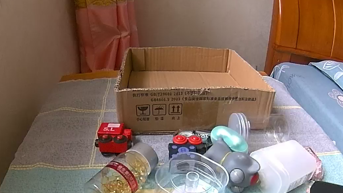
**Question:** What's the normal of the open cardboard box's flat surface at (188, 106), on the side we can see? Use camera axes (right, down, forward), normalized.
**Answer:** x=0.11, y=0.46, z=-0.88

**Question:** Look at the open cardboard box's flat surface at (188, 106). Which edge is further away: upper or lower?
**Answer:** lower

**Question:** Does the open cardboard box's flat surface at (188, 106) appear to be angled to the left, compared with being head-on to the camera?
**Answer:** no

